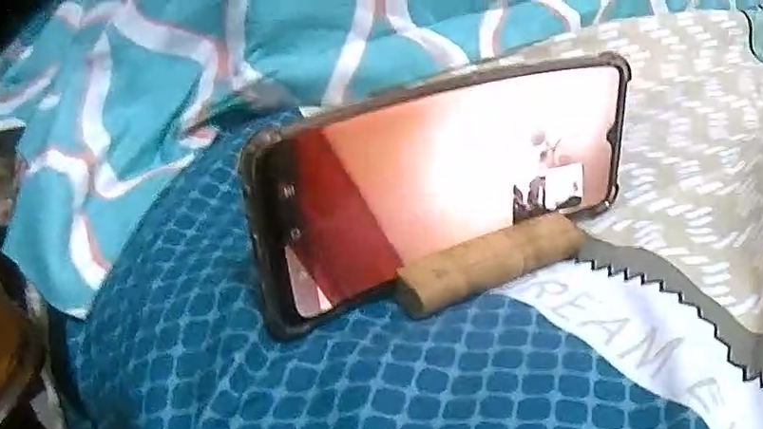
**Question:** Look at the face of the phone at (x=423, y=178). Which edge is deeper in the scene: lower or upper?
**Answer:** Lower.

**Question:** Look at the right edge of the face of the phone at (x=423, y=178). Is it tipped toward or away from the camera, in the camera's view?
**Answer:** Away.

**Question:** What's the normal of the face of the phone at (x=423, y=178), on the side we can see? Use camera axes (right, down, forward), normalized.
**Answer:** [0.48, 0.20, -0.85]

